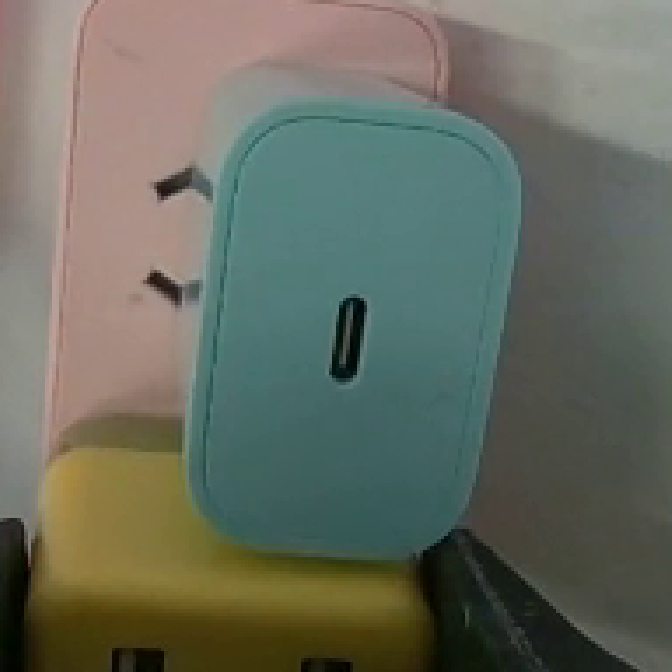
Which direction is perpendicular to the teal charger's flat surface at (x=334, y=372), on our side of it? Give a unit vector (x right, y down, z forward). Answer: [0.05, 0.22, -0.97]
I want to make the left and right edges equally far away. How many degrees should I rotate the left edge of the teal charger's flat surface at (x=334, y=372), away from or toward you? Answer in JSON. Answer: {"turn": "away", "degrees": 3}
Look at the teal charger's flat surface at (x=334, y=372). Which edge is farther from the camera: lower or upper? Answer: The lower edge
